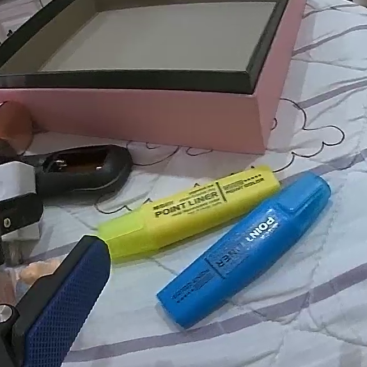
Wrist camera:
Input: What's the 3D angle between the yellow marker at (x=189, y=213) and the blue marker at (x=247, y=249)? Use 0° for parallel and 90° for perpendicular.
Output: 19°.
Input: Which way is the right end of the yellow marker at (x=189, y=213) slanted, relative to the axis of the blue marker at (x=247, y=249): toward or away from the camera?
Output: Toward the camera.
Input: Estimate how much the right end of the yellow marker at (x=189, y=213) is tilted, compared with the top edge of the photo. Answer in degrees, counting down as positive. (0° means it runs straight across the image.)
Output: -21
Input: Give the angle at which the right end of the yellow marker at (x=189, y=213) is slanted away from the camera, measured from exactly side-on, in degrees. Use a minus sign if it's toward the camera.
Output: -1
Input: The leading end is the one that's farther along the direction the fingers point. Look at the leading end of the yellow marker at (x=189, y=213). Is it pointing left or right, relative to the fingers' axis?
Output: Right.
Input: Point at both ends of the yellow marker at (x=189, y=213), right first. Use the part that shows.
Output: (x=277, y=178) and (x=102, y=245)
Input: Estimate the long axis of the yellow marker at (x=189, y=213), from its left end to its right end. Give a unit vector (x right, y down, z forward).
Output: (0.93, -0.36, -0.01)
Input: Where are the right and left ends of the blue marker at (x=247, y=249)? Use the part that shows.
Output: (x=323, y=179) and (x=169, y=315)
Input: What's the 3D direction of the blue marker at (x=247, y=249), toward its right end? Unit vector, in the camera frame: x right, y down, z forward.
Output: (0.78, -0.60, 0.17)
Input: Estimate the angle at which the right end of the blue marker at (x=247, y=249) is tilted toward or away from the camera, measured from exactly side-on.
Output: 12° away from the camera.
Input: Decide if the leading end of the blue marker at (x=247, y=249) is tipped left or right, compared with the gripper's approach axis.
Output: Right.
